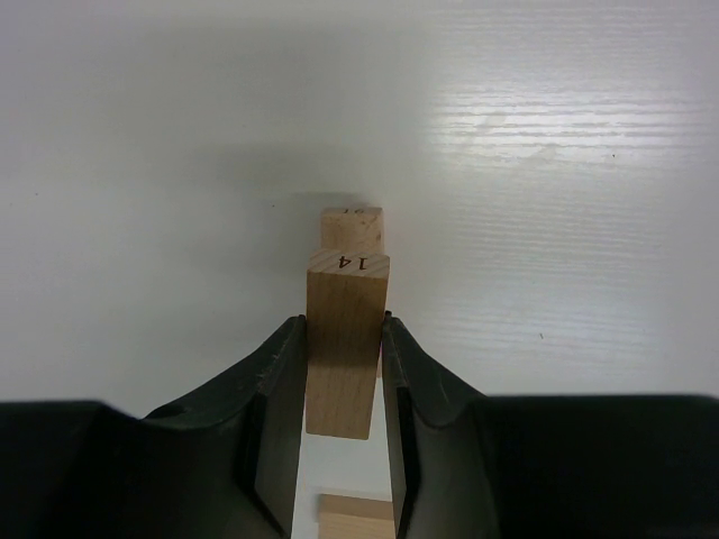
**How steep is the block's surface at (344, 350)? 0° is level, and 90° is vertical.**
7°

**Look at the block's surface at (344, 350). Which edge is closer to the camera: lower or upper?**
The upper edge

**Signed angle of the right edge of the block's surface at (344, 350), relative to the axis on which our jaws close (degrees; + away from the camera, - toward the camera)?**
-4

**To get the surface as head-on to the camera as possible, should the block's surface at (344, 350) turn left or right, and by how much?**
Turn it 7° right

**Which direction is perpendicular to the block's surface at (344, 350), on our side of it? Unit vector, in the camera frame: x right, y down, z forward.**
(-0.07, 0.45, -0.89)

